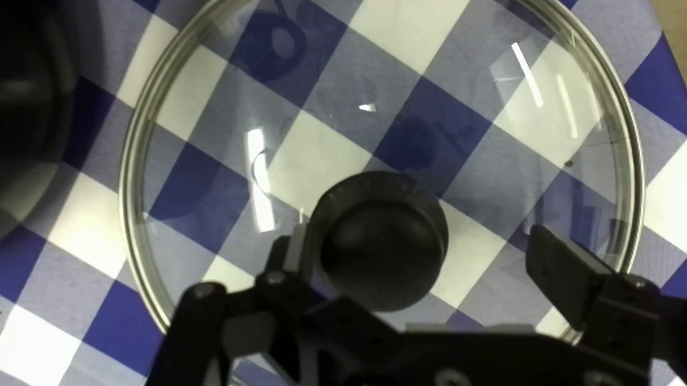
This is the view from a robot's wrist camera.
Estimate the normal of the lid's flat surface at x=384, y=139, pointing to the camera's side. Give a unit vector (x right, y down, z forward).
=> x=-0.04, y=0.21, z=-0.98
